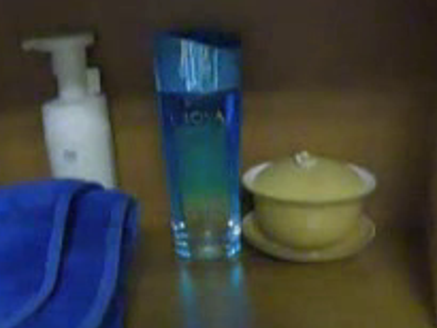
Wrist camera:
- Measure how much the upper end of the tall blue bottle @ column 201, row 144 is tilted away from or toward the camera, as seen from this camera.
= 21° toward
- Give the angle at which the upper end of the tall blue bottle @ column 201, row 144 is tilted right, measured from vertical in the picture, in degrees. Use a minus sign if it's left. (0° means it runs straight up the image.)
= -5
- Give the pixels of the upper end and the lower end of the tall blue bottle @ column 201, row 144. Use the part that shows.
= column 191, row 31 and column 212, row 259
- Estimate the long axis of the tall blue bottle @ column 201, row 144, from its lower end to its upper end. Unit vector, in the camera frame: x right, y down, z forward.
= (-0.07, -0.93, -0.37)
